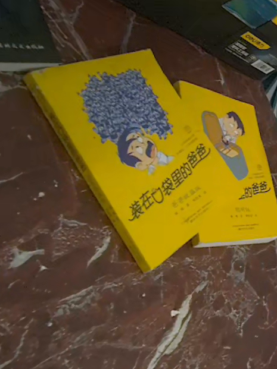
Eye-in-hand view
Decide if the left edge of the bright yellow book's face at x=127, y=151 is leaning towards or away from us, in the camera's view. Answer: towards
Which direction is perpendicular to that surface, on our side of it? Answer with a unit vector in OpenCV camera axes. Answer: (0.55, -0.31, -0.78)
